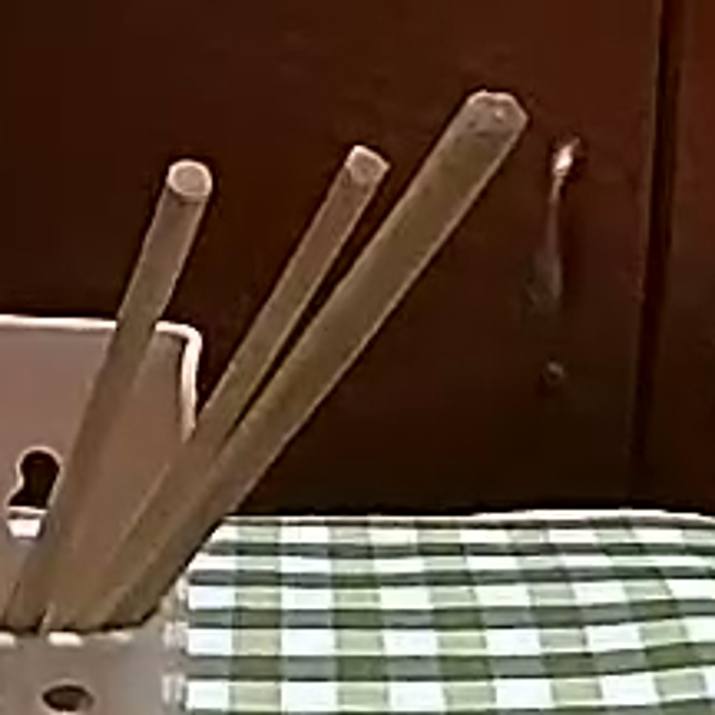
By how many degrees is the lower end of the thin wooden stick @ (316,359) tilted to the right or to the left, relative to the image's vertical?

To the left by 38°

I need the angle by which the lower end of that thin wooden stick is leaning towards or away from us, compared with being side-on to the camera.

Away from us by 40°

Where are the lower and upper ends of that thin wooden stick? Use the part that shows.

(112,614) and (515,99)

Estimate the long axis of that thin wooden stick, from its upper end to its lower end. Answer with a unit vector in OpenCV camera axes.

x=-0.49, y=0.62, z=0.61

